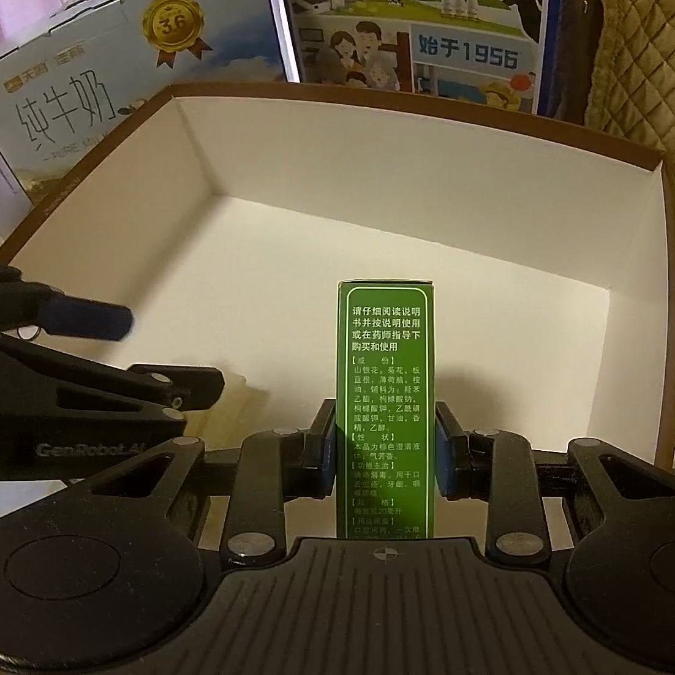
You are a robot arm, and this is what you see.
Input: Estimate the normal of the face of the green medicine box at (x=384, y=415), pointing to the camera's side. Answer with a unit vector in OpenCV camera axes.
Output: (-0.05, -0.15, -0.99)
